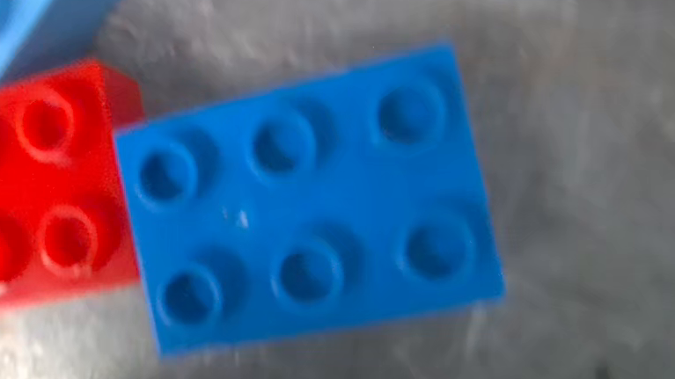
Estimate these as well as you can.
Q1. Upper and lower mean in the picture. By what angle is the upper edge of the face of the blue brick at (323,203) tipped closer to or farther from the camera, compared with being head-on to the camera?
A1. 3° closer

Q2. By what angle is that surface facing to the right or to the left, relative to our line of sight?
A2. 5° left

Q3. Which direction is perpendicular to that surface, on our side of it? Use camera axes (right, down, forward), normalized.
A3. (-0.06, 0.03, -1.00)

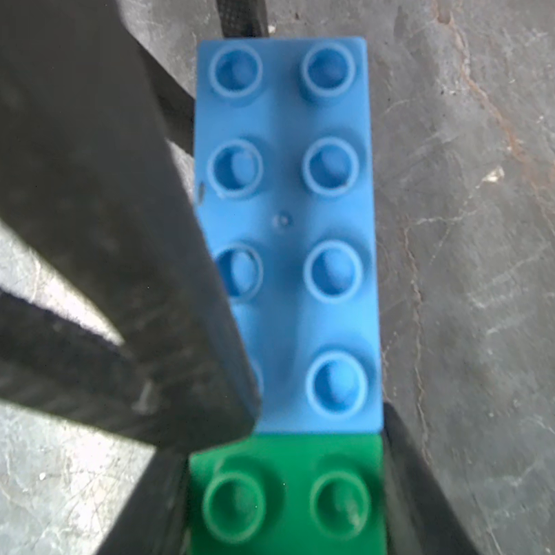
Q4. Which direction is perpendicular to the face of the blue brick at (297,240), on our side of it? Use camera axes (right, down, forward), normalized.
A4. (-0.05, 0.01, -1.00)

